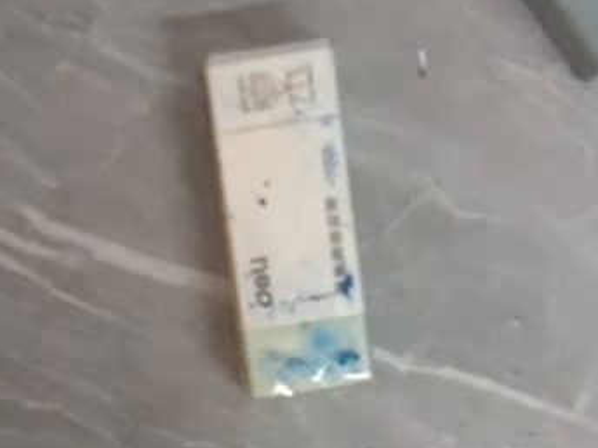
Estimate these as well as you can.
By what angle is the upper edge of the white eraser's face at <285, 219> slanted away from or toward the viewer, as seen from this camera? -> 4° away
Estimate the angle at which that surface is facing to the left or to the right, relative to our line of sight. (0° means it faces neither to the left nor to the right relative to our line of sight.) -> 4° right
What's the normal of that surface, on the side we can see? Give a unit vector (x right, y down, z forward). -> (0.08, -0.06, -1.00)
